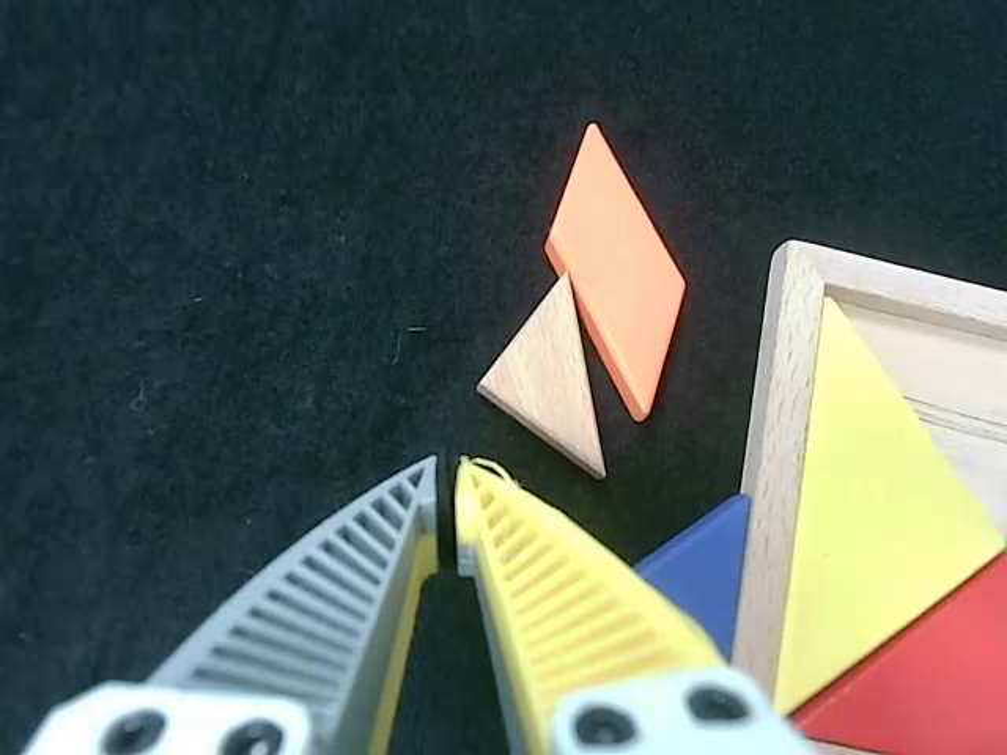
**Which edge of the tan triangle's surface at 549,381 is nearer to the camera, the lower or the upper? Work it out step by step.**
Normal (right, down, forward): (0.16, -0.20, -0.97)
Result: Lower

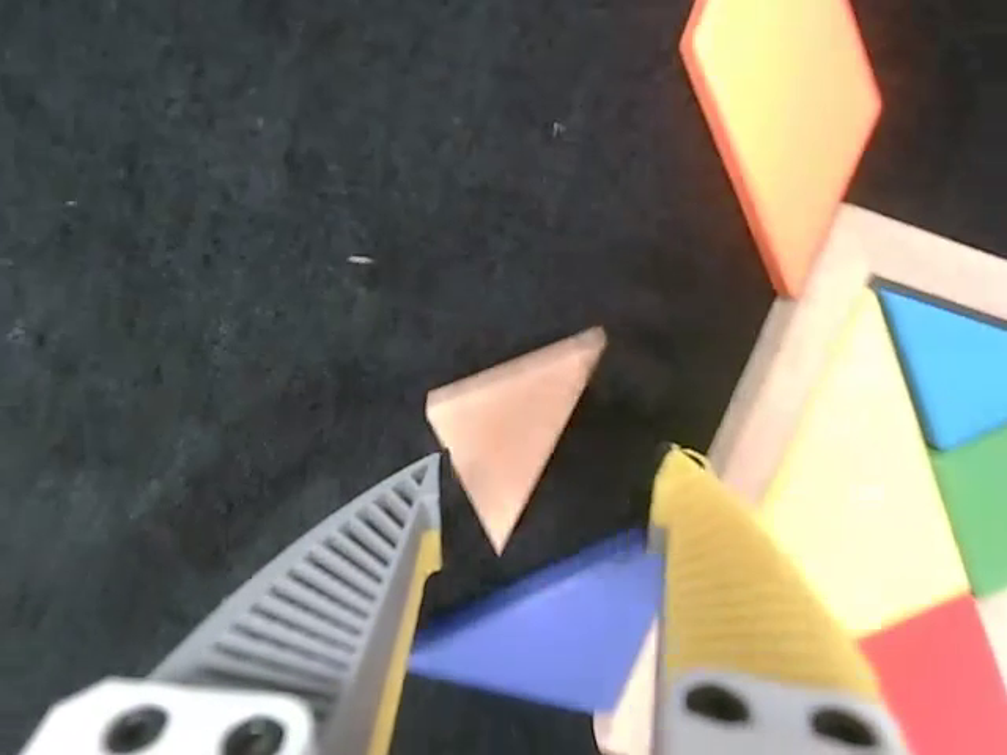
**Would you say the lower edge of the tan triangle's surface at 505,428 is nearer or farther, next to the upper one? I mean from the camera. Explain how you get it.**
Normal (right, down, forward): (0.08, 0.27, -0.96)
Result: Farther

